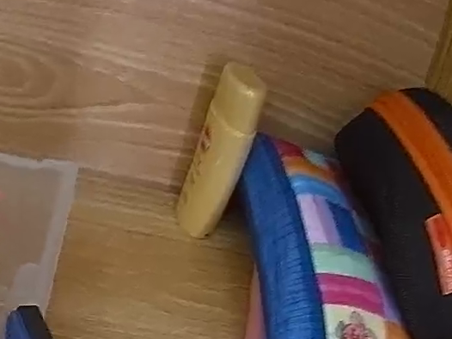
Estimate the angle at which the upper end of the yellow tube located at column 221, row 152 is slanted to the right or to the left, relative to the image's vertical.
right by 18°
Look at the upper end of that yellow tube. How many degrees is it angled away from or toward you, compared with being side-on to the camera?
toward by 27°
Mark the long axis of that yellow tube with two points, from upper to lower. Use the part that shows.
column 246, row 65 and column 191, row 236
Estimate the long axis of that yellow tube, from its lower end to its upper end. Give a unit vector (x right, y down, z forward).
x=0.31, y=-0.83, z=-0.46
